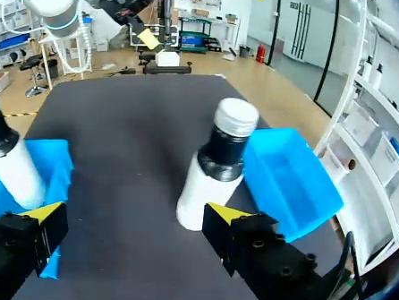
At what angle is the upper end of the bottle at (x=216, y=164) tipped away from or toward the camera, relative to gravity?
away from the camera by 8°

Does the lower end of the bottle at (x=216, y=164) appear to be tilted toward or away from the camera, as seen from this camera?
away from the camera

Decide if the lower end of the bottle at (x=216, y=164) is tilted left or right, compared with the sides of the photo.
left

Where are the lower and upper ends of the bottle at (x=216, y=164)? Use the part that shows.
(x=181, y=226) and (x=244, y=100)

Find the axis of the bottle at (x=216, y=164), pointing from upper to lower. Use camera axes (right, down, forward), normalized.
(-0.30, 0.76, 0.58)

